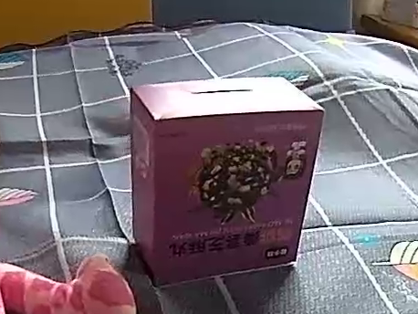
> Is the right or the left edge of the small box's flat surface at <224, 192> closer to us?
the left edge
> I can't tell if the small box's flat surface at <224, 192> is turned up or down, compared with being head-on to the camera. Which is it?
down
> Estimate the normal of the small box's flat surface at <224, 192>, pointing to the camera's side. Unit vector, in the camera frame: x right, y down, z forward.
[0.32, 0.43, -0.85]
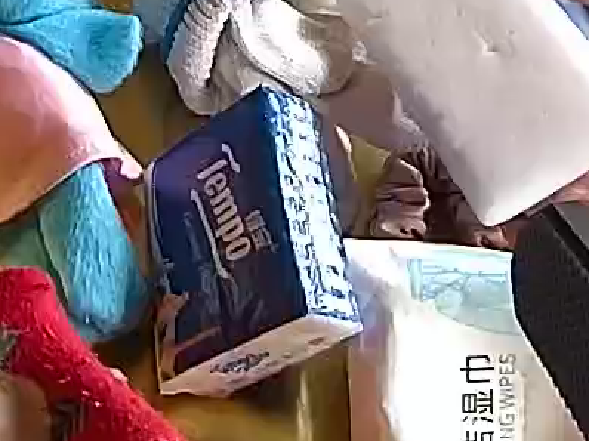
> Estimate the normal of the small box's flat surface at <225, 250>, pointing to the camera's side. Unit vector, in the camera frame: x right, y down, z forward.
[-0.58, -0.25, -0.77]
